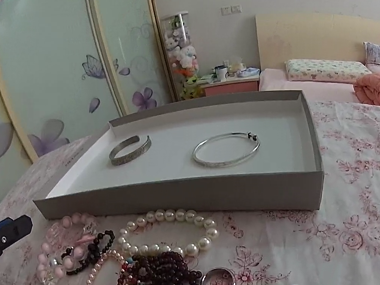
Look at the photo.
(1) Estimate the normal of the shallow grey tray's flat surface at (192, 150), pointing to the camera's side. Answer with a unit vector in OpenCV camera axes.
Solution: (-0.28, -0.86, -0.43)
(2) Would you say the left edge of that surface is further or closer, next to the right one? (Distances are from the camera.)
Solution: Further.
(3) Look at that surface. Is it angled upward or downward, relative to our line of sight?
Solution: Upward.
